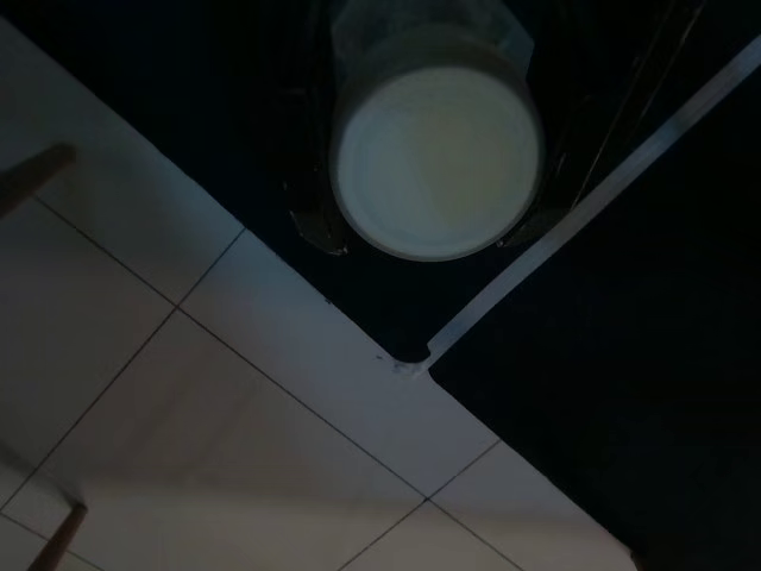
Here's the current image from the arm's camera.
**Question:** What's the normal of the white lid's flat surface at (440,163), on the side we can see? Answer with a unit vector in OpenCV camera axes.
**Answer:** x=0.05, y=0.52, z=-0.85

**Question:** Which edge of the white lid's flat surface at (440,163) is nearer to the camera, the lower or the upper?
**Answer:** Upper

